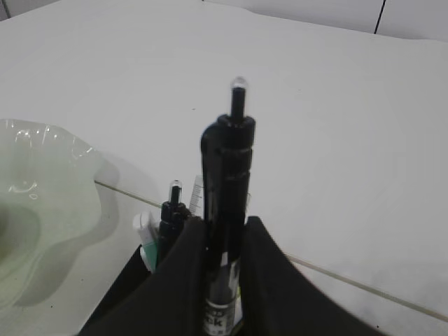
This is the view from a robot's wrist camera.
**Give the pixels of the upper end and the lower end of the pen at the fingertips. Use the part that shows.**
(235, 77) and (218, 335)

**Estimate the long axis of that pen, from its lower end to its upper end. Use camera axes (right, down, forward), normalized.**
x=0.05, y=-0.92, z=-0.39

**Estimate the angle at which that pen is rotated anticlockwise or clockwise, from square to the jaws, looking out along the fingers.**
Clockwise by 3°.

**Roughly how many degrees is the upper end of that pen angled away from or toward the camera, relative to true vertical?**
Away by 19°.

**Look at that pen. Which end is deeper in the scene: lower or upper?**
Lower.

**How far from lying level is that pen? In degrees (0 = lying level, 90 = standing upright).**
71°.

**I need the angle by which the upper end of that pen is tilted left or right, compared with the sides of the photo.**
Right by 4°.

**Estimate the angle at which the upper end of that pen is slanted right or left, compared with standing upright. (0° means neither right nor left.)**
Right by 2°.

